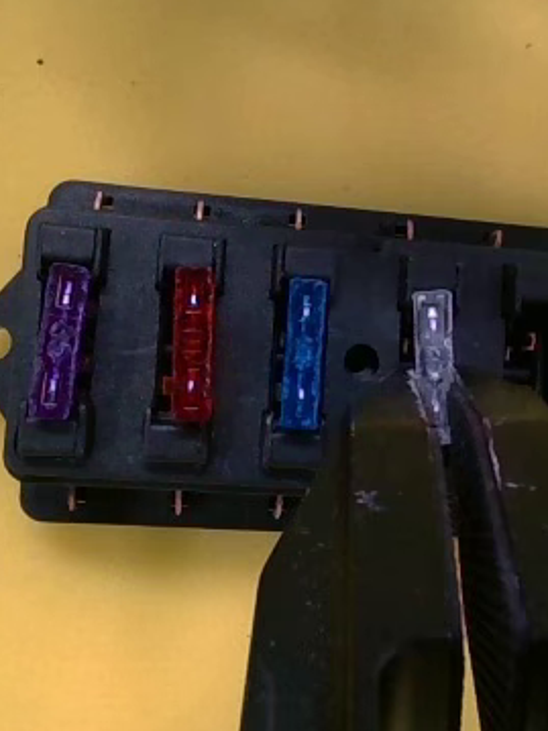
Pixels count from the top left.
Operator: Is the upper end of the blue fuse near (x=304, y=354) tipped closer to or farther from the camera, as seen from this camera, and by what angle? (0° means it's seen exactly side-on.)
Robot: farther by 6 degrees
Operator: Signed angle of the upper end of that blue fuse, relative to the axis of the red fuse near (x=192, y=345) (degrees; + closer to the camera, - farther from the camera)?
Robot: -4
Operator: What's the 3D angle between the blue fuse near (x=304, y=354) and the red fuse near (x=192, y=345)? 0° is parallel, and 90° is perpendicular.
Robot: 4 degrees
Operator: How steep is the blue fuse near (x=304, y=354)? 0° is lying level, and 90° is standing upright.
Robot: 1 degree
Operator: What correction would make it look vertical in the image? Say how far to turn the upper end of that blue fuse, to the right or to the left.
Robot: turn it left by 4 degrees
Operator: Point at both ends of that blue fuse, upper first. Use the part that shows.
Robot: (x=309, y=279) and (x=298, y=430)
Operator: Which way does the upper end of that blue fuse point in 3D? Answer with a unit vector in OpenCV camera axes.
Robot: (0.07, -0.99, 0.08)
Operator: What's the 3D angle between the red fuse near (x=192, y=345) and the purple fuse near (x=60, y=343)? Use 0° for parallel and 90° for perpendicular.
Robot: 6 degrees
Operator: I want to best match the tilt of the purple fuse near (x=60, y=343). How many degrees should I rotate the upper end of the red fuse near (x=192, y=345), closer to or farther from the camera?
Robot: turn it farther from the camera by 5 degrees
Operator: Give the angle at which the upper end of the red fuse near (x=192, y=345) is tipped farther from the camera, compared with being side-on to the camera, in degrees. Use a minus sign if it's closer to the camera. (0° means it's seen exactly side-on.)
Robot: 2
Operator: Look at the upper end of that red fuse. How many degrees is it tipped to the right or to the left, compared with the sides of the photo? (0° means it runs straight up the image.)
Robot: right by 3 degrees
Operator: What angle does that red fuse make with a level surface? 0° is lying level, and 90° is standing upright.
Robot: 2 degrees
